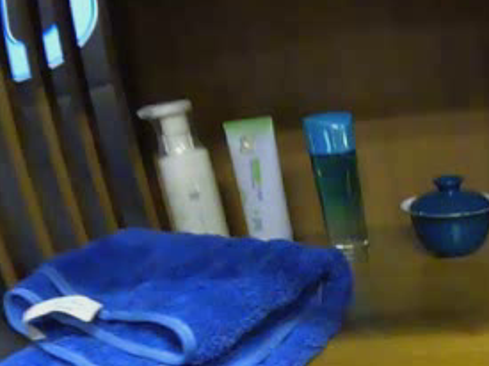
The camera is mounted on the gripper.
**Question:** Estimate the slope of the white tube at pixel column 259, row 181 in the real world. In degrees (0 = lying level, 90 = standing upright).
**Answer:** 80°

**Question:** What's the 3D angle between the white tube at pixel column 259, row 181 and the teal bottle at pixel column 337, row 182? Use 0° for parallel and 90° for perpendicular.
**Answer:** 14°

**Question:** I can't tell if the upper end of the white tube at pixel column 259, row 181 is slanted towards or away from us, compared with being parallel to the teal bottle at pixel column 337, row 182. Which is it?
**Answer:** Away

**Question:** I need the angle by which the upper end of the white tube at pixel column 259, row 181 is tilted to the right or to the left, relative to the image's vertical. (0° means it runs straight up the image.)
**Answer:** Left by 11°

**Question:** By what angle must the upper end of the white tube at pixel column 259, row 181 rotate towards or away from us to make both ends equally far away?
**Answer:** Turn it away from us by 2°

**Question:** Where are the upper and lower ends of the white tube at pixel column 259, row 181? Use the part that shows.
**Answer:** column 246, row 118 and column 272, row 244

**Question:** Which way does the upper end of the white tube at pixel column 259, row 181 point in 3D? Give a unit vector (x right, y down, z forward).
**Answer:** x=-0.19, y=-0.98, z=-0.04

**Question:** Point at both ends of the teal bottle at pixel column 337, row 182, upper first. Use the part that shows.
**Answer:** column 324, row 113 and column 350, row 251

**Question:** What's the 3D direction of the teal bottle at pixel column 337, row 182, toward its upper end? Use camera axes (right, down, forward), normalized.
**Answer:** x=-0.23, y=-0.93, z=-0.27

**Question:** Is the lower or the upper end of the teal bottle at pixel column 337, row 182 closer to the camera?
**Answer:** Upper

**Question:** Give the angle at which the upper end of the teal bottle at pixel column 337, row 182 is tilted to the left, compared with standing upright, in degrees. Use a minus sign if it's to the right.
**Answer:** -1

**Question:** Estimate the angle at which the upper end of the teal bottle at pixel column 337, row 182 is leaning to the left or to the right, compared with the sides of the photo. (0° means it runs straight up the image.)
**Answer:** Left by 11°

